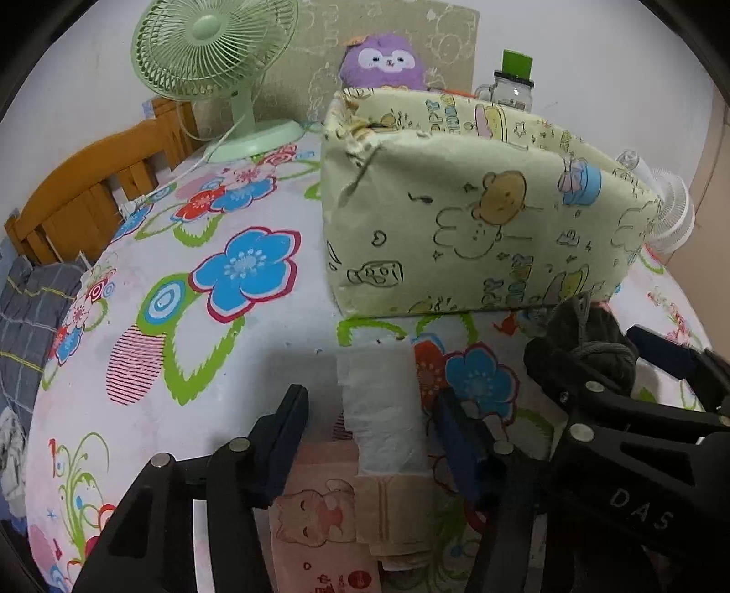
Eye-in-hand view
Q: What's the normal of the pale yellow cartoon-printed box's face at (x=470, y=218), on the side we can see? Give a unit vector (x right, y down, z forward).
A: x=0.08, y=0.78, z=-0.62
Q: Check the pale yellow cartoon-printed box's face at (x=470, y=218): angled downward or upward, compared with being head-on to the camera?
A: Down.
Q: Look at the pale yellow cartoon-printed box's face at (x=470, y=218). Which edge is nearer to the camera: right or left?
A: Left.
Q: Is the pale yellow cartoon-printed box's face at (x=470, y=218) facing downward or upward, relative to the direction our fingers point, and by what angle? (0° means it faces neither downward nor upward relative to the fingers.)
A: 41 deg down.
